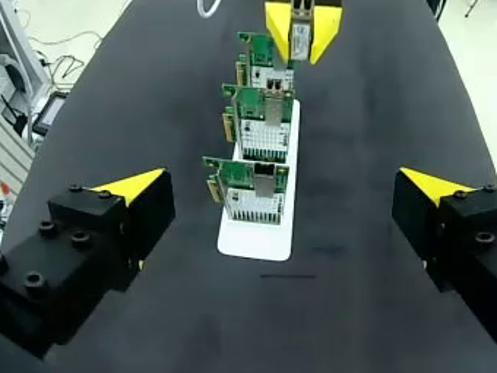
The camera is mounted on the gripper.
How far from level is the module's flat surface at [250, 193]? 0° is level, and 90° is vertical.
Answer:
88 degrees.
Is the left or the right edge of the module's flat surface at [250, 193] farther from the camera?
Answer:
Left.
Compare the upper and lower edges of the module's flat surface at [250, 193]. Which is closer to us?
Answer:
Upper.
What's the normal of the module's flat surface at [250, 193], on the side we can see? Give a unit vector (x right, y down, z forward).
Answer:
x=-0.13, y=0.90, z=-0.42
